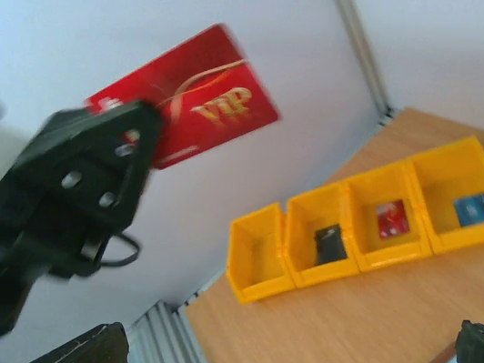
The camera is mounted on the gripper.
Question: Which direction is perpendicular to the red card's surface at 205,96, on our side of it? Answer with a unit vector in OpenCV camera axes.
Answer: (-0.16, 0.64, -0.75)

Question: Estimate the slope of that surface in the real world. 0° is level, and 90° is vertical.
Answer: 86°.

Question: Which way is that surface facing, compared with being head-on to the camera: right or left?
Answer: Left.

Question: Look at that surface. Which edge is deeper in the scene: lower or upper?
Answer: The lower edge.

